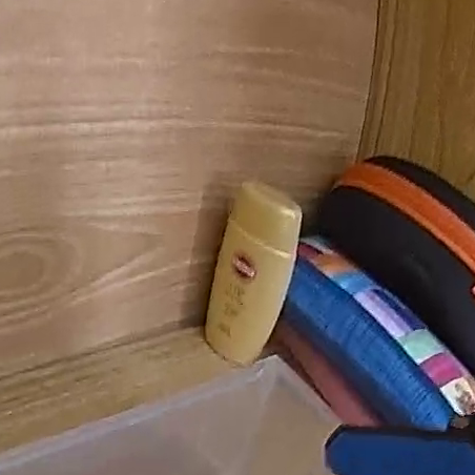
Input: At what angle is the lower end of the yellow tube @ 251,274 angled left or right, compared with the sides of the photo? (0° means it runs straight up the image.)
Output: 12° left.
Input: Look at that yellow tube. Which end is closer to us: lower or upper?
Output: The upper end.
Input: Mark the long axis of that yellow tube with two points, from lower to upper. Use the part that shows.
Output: 229,363 and 268,185
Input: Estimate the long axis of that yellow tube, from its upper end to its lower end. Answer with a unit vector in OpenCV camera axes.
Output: [-0.22, 0.90, 0.37]
